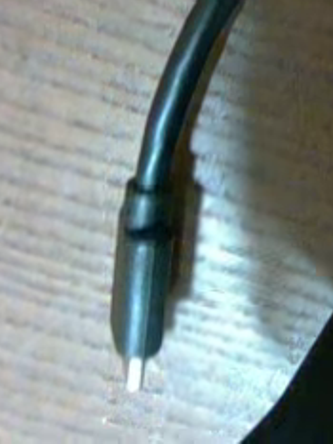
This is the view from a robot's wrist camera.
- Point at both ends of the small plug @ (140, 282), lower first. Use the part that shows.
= (134, 391) and (146, 182)
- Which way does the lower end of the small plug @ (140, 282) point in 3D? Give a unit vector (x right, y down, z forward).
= (-0.03, 0.86, 0.50)
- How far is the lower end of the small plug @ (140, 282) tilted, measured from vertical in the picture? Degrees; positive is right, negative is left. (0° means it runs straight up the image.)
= -3
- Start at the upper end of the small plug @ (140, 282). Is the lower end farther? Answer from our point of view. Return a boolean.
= True
